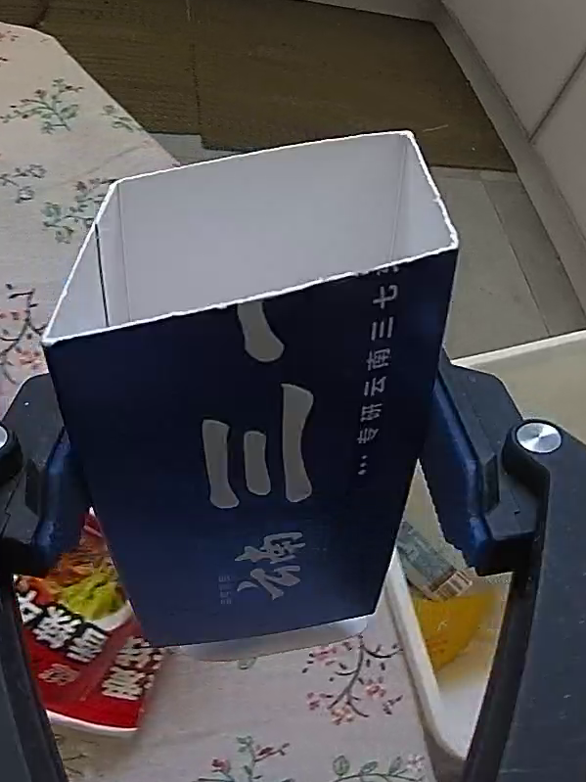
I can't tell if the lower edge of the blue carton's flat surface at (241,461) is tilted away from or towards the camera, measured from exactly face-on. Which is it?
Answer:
Away
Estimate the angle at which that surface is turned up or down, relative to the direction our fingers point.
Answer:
5° down
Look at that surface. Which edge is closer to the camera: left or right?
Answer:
Left
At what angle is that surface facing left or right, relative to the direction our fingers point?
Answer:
8° right
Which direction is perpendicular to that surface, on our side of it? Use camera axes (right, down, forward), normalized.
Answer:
[0.19, 0.65, -0.74]
